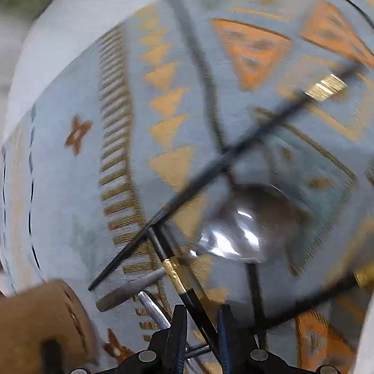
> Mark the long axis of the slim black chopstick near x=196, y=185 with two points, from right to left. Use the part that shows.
x=313, y=94 and x=89, y=290
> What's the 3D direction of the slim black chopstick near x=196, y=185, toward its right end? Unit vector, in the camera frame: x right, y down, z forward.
x=0.70, y=-0.65, z=-0.31
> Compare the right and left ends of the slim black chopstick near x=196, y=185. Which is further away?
Left.
